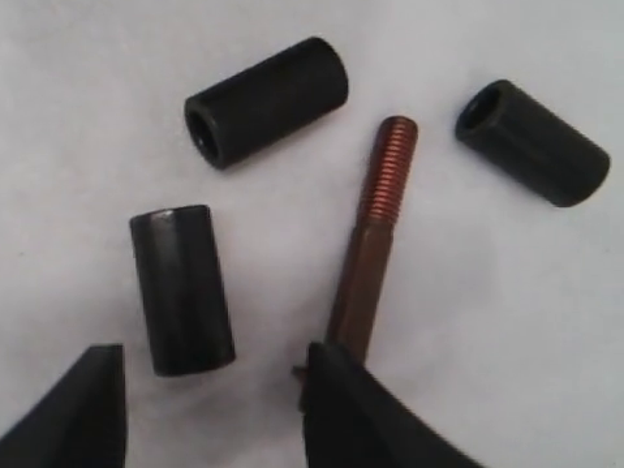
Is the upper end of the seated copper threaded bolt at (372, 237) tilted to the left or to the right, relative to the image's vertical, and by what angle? right by 14°
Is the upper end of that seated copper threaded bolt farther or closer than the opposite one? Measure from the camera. farther
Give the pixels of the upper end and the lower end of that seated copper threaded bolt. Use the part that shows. (401, 116) and (343, 357)
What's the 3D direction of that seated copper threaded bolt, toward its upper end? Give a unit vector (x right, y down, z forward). (0.25, -0.94, 0.22)
